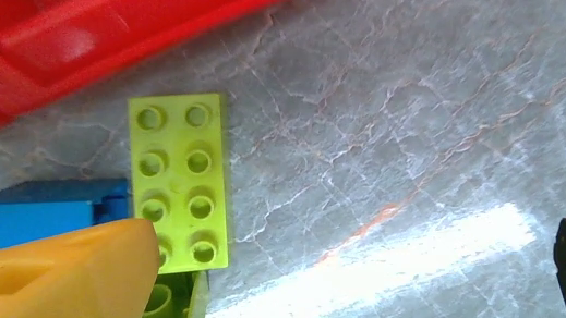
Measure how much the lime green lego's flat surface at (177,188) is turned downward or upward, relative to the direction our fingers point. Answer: 26 degrees upward
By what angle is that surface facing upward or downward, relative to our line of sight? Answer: 13 degrees downward
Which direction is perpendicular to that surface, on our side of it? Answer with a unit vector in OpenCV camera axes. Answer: [0.02, 0.17, -0.98]
